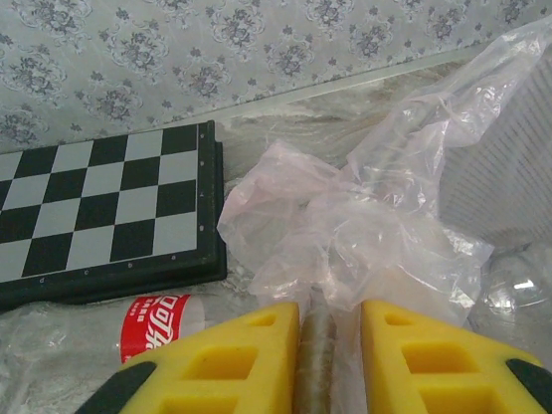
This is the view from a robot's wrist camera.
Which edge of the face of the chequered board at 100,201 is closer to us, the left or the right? Right
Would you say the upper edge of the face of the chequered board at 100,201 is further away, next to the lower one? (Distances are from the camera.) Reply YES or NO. YES
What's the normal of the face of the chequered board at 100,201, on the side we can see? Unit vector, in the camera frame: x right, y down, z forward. [-0.14, -0.51, -0.85]
